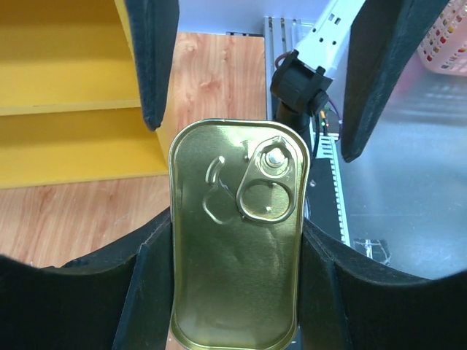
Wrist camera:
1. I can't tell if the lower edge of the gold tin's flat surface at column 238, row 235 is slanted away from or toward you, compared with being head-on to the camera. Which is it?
away
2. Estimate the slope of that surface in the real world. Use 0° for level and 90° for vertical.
33°
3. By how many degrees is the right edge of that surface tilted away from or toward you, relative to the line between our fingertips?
1° toward
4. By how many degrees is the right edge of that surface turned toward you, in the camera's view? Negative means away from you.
1
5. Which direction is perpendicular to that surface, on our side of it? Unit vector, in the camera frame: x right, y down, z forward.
x=-0.04, y=0.10, z=-0.99
